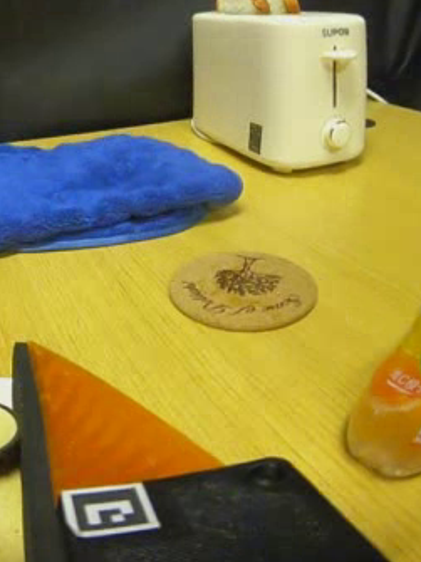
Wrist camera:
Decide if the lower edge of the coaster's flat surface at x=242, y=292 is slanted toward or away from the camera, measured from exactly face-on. Toward the camera
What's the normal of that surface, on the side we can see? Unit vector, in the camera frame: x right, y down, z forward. [0.04, -0.83, -0.56]
